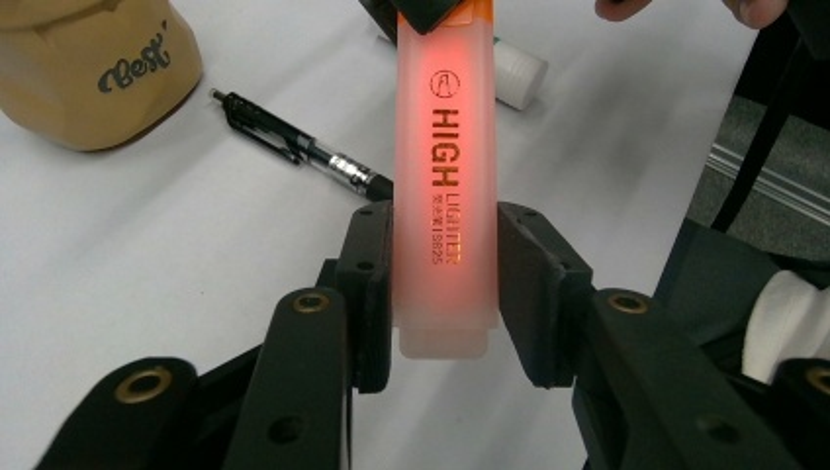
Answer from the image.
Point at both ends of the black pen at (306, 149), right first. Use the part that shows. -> (393, 195) and (208, 97)
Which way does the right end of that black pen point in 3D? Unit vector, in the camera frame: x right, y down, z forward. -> (0.85, 0.46, -0.23)
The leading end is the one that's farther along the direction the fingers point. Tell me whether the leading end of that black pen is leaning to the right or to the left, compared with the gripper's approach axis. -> left
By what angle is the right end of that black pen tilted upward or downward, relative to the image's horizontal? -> 28° down
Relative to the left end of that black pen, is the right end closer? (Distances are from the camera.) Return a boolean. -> true
